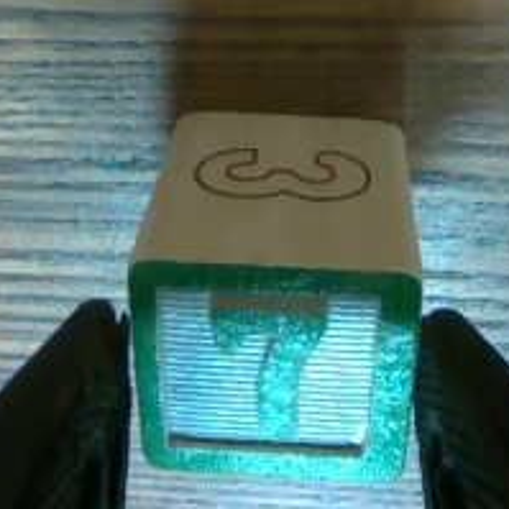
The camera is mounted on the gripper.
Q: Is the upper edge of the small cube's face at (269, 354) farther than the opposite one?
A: No.
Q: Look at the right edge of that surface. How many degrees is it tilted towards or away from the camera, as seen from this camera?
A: Towards by 4 degrees.
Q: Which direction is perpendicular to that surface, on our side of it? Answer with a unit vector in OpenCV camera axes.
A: [-0.08, 0.58, -0.81]
